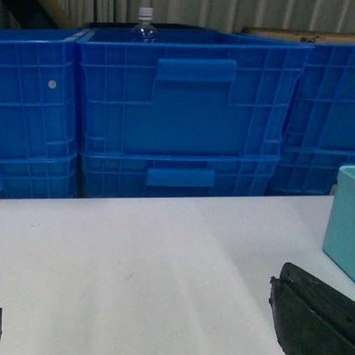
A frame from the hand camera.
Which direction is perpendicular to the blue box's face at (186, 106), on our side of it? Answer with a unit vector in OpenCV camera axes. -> (0.18, 0.48, -0.86)
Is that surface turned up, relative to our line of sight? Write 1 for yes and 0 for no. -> 0
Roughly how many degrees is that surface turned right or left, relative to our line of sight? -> 13° right
